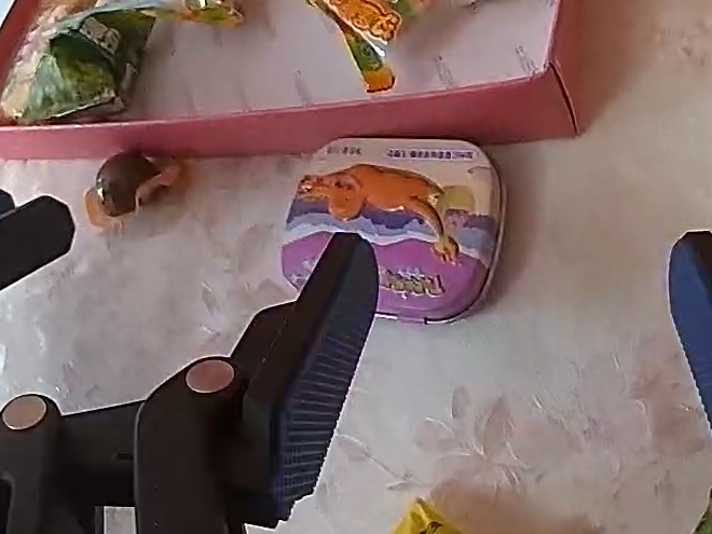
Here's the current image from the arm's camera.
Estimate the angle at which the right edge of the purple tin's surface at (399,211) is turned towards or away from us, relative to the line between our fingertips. 13 deg towards
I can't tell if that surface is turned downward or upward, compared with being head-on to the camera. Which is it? up
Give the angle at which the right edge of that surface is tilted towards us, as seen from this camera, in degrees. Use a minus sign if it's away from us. 24
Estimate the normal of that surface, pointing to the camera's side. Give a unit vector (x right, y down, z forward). [-0.43, -0.35, -0.84]
